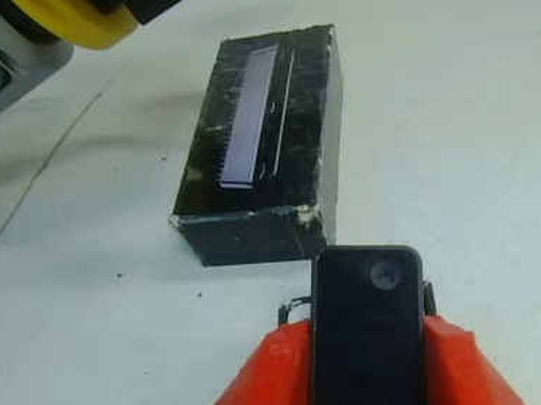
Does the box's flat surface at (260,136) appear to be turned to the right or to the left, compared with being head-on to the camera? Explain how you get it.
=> Normal (right, down, forward): [-0.28, -0.71, -0.65]
Result: To the left.
